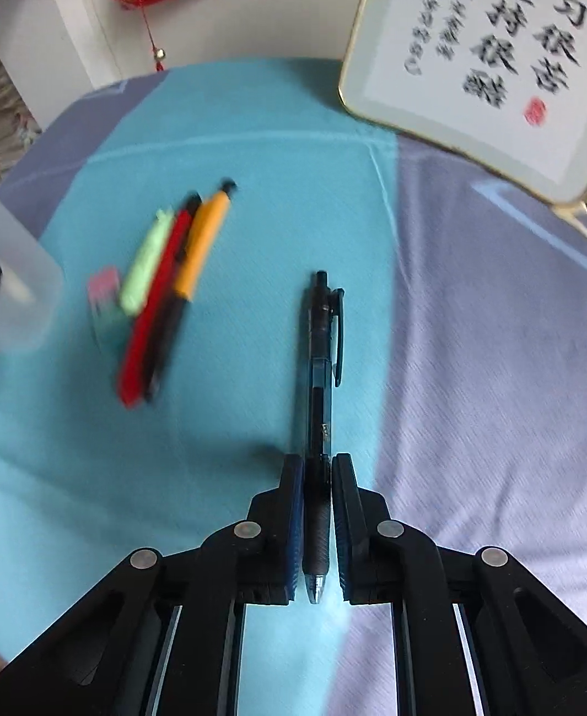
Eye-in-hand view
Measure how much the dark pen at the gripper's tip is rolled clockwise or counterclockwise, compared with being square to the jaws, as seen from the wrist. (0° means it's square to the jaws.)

Clockwise by 3 degrees.

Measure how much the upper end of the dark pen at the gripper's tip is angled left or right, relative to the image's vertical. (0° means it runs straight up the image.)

Right by 2 degrees.

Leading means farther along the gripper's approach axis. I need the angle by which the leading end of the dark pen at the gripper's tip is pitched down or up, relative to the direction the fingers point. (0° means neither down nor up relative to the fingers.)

Up by 54 degrees.

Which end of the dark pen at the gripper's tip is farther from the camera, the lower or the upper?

Upper.

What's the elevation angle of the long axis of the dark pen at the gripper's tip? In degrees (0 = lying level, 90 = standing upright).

6 degrees.

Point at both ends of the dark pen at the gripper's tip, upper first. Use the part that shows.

(325, 271) and (313, 603)

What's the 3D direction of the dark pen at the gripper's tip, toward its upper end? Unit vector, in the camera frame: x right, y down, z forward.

[0.07, -0.91, 0.41]

